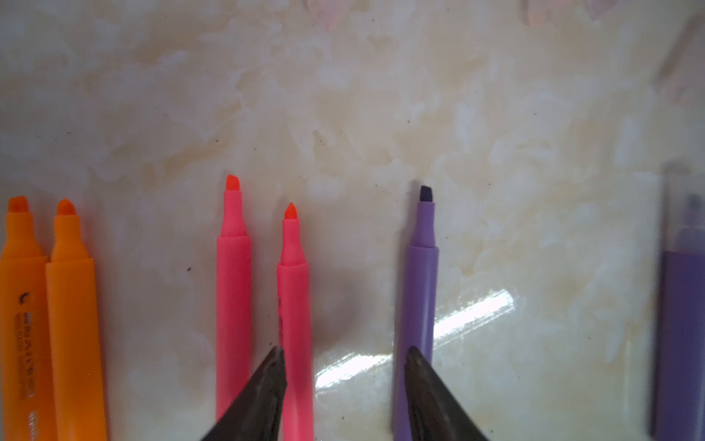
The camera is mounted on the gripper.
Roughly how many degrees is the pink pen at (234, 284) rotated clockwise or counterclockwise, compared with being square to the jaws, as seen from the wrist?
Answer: 1 degree clockwise.
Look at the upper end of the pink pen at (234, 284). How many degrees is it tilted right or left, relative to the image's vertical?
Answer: 0 degrees.
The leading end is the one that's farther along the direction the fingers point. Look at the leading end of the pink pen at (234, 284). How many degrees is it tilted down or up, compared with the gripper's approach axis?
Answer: 65 degrees up.
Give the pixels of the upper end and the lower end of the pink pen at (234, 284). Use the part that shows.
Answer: (234, 175) and (232, 415)
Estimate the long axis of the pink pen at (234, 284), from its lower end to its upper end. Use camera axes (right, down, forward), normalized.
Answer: [0.02, -1.00, -0.02]
